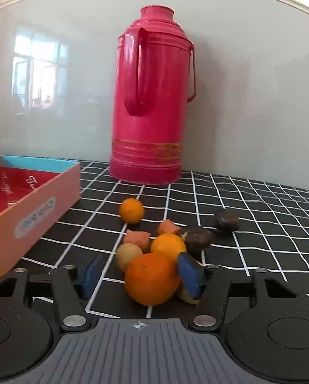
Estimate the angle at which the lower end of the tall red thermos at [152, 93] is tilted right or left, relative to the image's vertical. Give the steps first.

Ends: lower [147, 185]; upper [156, 5]
Result: 3° left

